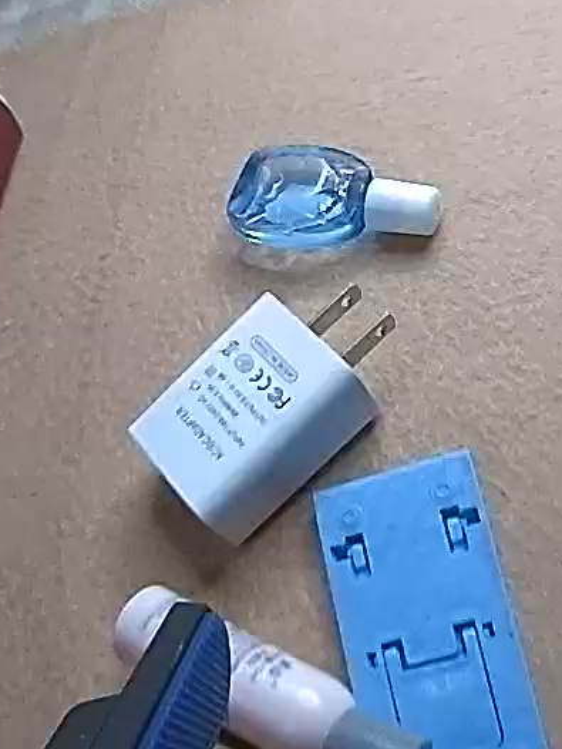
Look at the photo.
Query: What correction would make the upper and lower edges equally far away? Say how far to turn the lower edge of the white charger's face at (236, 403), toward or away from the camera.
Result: Turn it 26° away from the camera
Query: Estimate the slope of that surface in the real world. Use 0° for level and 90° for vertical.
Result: 1°
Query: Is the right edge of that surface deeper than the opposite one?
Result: No
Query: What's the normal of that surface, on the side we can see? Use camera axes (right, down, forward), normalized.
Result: [-0.34, -0.43, -0.83]
